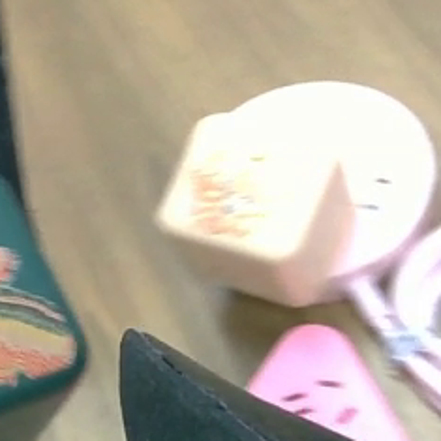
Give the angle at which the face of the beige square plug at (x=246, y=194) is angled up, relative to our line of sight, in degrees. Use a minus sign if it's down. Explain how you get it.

Normal (right, down, forward): (-0.23, -0.39, -0.89)
Result: 25

